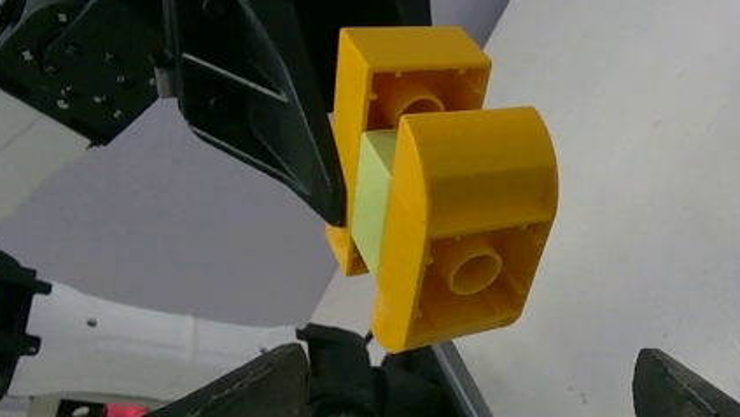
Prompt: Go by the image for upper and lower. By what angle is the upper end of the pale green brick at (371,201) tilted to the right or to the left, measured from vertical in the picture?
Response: right by 5 degrees

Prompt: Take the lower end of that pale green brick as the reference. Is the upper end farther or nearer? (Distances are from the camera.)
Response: nearer

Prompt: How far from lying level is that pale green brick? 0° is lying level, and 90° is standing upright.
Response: 22 degrees

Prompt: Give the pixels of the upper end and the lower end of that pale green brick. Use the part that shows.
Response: (378,128) and (365,273)

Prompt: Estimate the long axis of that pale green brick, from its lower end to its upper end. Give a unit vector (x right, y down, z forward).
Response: (0.08, -0.86, -0.51)

